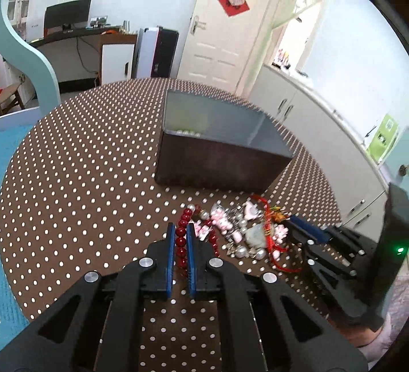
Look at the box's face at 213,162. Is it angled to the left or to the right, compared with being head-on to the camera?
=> right
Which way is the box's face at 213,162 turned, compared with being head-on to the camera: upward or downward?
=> down
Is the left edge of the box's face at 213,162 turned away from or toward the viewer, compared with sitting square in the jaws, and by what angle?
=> toward by 2°
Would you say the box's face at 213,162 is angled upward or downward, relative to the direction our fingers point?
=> down
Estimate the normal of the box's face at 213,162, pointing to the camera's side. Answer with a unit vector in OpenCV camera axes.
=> (0.12, 0.80, -0.58)
